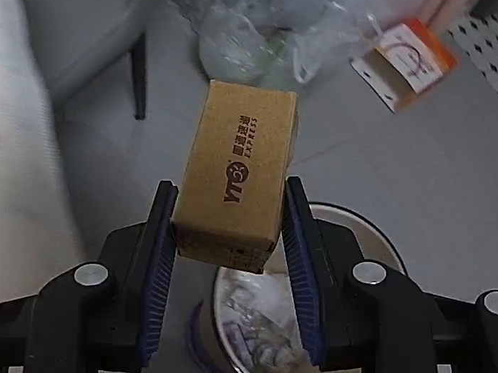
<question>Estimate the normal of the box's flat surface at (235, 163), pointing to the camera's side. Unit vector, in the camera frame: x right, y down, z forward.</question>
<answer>x=0.11, y=-0.43, z=-0.90</answer>
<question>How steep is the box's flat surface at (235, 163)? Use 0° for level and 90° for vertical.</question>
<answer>11 degrees</answer>
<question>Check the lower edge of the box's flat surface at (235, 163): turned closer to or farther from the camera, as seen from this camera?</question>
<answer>Closer</answer>
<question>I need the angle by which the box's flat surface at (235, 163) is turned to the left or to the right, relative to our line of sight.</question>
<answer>Right by 5 degrees</answer>
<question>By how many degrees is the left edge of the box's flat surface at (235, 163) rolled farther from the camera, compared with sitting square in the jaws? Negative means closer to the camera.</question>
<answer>-3</answer>
